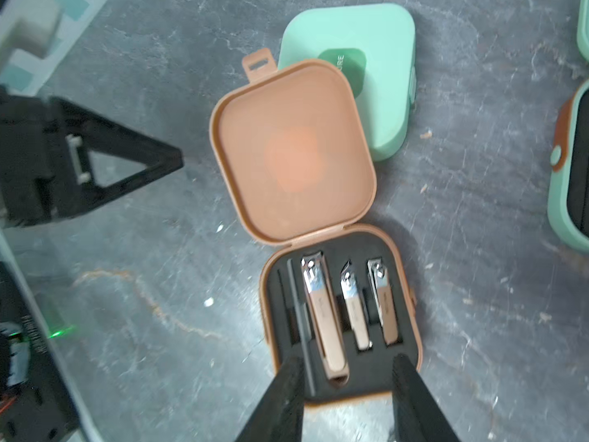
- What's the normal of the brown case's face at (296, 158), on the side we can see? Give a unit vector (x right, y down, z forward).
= (-0.31, 0.14, -0.94)
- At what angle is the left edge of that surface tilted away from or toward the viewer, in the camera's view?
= away from the viewer by 18 degrees
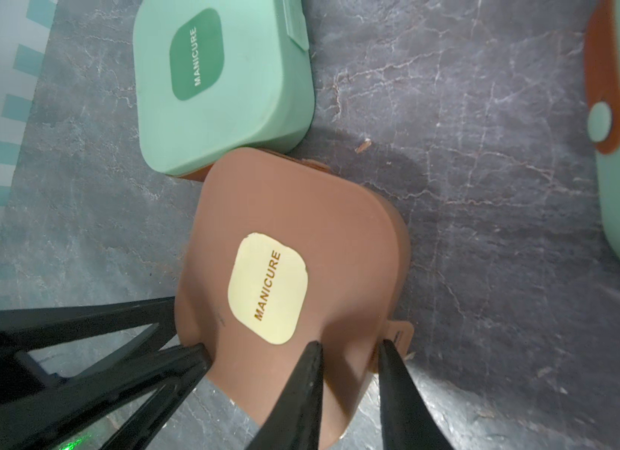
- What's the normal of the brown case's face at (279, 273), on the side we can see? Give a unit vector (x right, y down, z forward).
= (-0.53, -0.02, -0.85)
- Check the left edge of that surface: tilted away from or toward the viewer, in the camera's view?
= away from the viewer
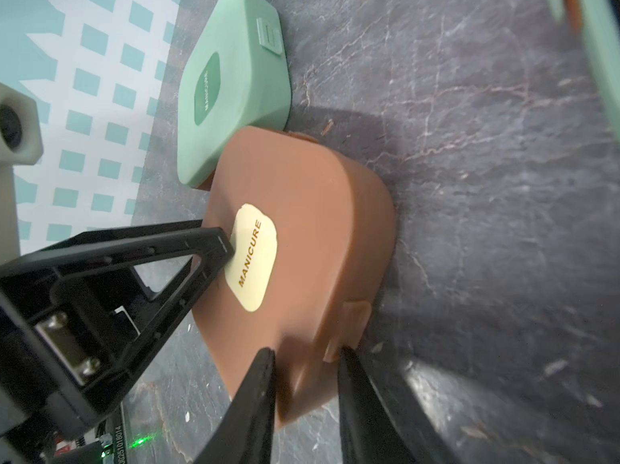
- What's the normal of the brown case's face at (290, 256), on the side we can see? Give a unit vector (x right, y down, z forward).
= (-0.71, -0.11, -0.70)
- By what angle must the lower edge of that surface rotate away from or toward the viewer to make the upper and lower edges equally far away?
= turn it away from the viewer by 5 degrees
